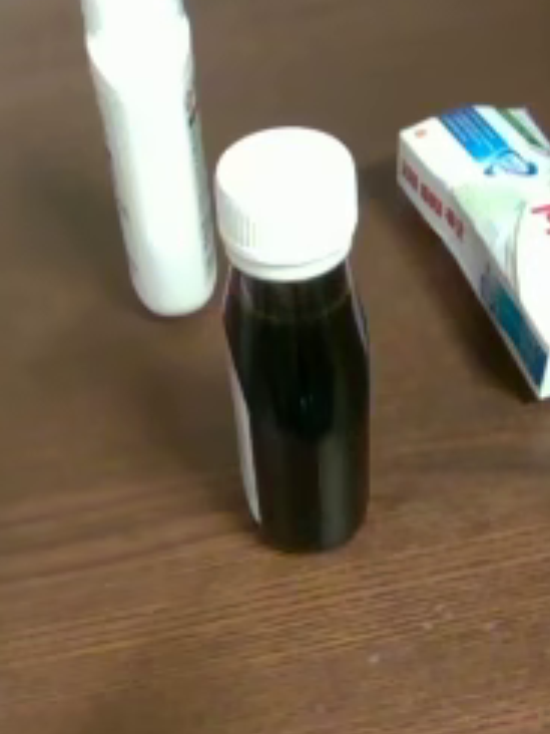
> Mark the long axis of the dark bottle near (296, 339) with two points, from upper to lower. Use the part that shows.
(279, 127) and (312, 549)
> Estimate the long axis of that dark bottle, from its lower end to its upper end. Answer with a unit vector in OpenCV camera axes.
[-0.08, -0.81, -0.59]
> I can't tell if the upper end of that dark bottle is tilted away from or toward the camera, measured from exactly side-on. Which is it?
Toward
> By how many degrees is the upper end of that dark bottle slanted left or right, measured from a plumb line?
Left by 1 degree
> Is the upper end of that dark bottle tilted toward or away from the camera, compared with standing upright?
Away
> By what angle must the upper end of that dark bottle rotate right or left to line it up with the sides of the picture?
Turn it right by 4 degrees
